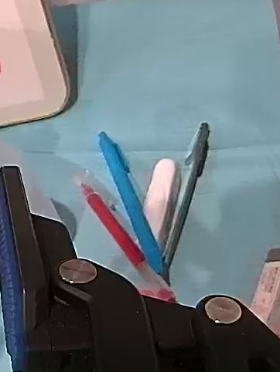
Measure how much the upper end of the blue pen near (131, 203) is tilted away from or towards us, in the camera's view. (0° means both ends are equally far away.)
Away by 44 degrees.

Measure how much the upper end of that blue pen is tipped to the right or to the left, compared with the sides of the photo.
Left by 22 degrees.

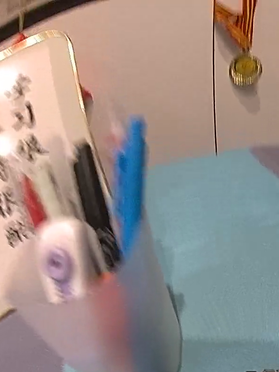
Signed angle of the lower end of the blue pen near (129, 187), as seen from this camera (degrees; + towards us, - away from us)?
-4

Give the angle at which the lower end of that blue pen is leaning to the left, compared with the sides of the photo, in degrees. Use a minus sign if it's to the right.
3

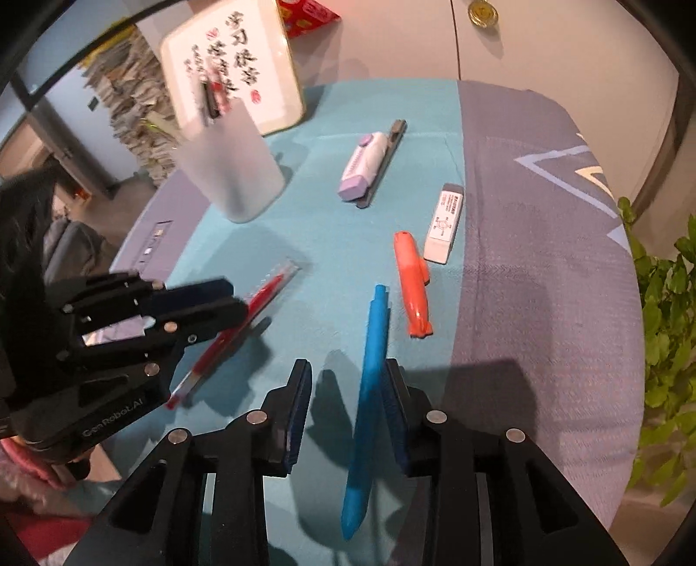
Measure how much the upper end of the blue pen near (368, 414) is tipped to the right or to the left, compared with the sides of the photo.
Right by 7 degrees.

